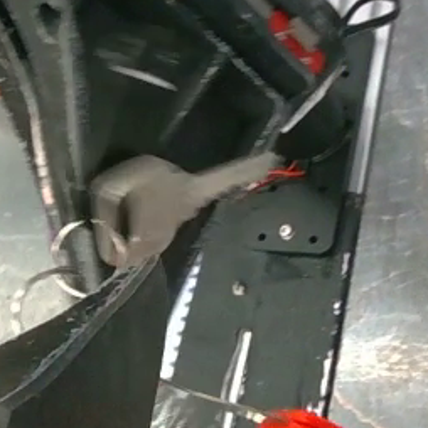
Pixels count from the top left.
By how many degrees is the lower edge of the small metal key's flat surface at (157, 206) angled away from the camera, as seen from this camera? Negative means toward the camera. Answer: -2
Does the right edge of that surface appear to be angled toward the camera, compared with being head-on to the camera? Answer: No
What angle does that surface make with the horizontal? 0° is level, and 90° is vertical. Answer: 66 deg
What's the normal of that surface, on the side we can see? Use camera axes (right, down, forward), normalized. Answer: (0.59, -0.02, -0.81)
